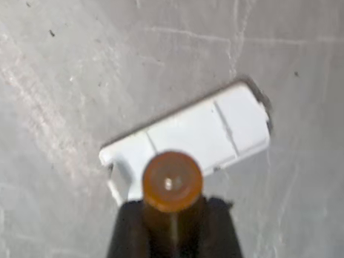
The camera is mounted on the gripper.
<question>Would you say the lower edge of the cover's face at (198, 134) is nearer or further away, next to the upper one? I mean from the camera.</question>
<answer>further away</answer>
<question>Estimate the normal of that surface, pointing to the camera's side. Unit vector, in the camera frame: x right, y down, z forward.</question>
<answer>(-0.01, 0.48, -0.88)</answer>
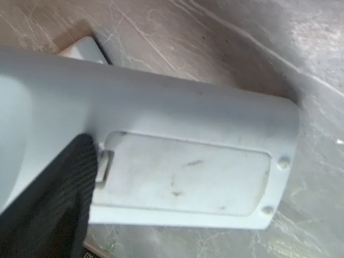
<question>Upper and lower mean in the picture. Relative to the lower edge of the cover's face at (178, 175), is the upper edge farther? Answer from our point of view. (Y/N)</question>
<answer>N</answer>
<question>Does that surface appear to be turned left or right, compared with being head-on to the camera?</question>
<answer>right</answer>
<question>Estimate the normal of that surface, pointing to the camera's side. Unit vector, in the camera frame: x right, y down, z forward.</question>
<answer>(0.14, 0.55, -0.82)</answer>
